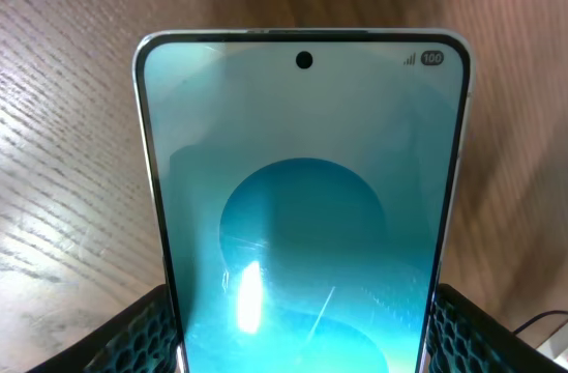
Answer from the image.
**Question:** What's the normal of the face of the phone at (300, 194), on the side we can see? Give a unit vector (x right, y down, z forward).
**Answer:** [-0.03, 0.33, -0.95]

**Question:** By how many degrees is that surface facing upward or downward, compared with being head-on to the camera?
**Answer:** 20° down

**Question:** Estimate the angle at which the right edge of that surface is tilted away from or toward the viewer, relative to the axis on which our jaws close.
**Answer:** 0°

